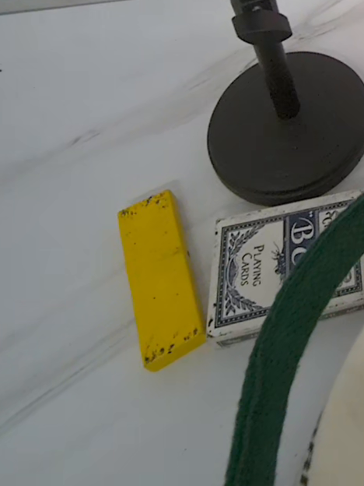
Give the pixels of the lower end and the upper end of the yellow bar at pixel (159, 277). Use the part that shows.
(176, 361) and (143, 197)
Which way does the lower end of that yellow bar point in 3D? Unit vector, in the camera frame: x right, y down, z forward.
(0.27, 0.86, -0.44)
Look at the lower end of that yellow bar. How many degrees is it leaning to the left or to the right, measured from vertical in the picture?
Right by 12°.
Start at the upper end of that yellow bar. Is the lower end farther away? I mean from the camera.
No.
